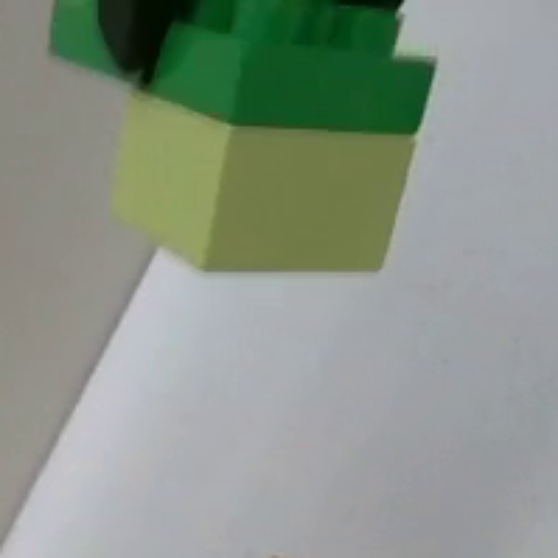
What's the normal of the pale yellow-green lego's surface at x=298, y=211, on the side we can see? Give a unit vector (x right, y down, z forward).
(0.52, 0.29, -0.81)

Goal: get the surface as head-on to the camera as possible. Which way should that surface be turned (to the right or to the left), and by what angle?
turn it 33° to the left

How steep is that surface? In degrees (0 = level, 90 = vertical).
90°

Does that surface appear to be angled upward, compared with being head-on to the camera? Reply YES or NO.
NO

